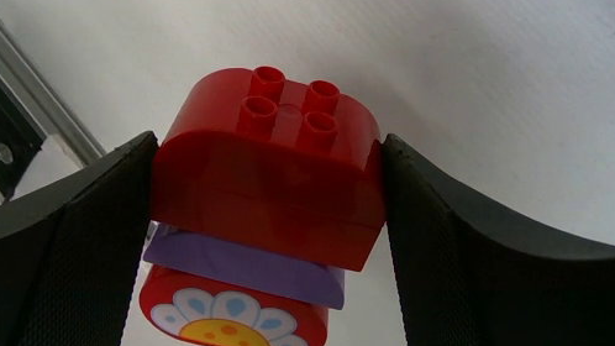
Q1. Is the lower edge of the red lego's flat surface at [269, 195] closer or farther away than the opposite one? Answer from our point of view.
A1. Farther away.

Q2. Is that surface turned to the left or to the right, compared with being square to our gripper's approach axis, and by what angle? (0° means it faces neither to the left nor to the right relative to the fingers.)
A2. Left by 5 degrees.

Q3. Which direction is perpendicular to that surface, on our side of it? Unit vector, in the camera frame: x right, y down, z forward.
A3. x=-0.06, y=0.64, z=-0.77

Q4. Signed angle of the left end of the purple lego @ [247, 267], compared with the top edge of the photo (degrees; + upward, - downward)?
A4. 14

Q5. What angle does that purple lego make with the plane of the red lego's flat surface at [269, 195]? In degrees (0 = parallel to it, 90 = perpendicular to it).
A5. 0 degrees.

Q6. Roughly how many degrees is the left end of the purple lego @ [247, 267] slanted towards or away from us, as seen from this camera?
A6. Towards by 4 degrees.

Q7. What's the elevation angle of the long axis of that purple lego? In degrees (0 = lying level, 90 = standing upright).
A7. 24 degrees.

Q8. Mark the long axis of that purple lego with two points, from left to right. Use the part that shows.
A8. [148, 241] and [346, 291]

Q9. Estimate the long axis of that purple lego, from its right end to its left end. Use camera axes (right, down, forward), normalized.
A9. x=-0.96, y=-0.25, z=-0.13

